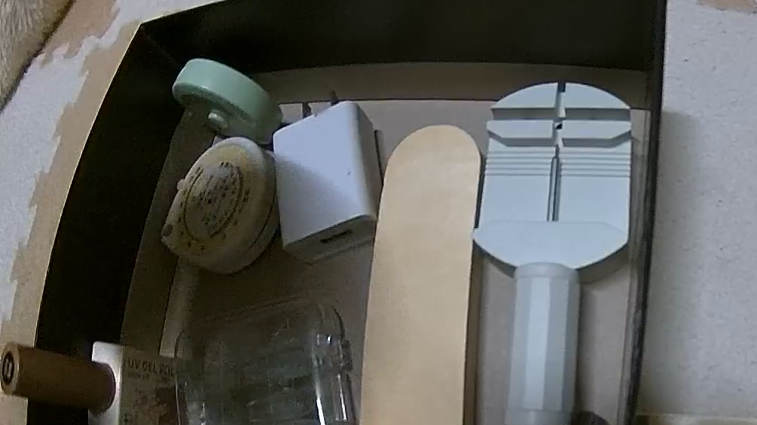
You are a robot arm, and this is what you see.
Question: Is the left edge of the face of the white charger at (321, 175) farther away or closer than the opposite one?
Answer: farther away

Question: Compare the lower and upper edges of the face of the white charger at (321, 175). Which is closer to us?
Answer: lower

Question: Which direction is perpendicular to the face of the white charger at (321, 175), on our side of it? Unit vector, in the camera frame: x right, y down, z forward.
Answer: (-0.38, -0.34, -0.86)

